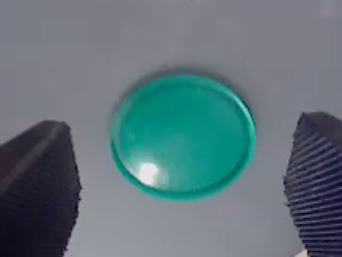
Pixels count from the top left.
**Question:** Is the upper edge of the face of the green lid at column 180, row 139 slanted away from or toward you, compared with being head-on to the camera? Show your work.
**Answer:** Normal (right, down, forward): (0.14, 0.25, -0.96)
Result: Toward.

